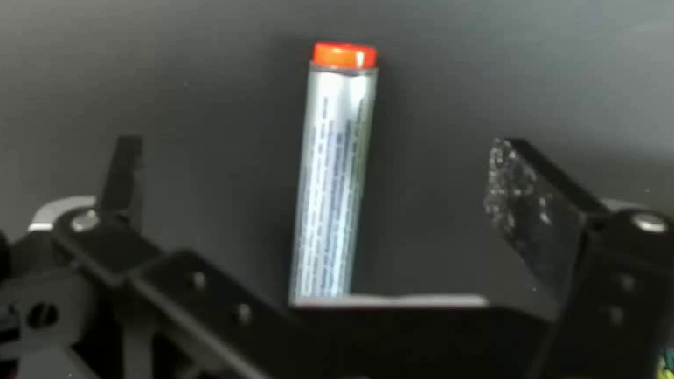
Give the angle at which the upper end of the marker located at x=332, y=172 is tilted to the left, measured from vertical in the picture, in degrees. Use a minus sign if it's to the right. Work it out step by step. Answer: Ends: upper x=345, y=43; lower x=318, y=306
Result: -6
